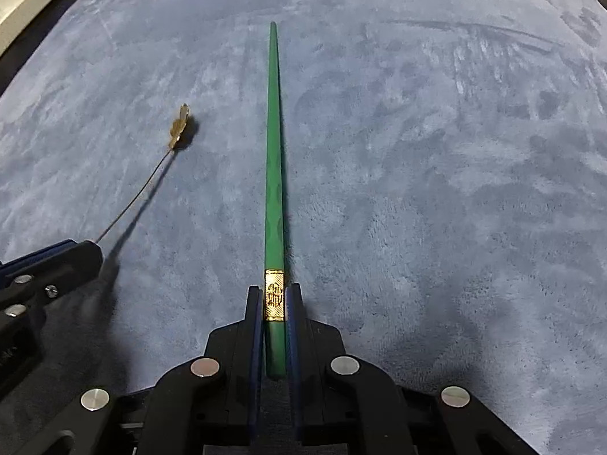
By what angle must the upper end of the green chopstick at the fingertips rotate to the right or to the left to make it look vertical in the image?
0°

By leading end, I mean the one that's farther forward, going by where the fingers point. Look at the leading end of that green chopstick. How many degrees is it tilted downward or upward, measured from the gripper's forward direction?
Upward by 39°

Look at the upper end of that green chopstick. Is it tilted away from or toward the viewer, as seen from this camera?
Away from the viewer

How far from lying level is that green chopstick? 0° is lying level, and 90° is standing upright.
7°

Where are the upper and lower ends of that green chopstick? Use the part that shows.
(273, 22) and (275, 378)

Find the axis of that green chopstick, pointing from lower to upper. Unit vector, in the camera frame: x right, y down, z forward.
(-0.05, -0.83, 0.55)

